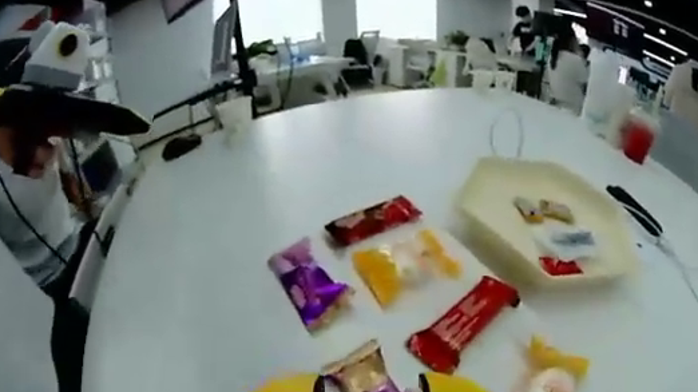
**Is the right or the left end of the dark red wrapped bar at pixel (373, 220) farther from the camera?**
The right end

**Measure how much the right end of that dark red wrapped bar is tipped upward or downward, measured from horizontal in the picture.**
Upward by 22 degrees

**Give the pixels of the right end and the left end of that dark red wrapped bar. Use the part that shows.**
(417, 203) and (328, 238)

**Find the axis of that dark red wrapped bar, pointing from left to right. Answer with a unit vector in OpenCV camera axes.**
x=0.88, y=-0.30, z=0.38

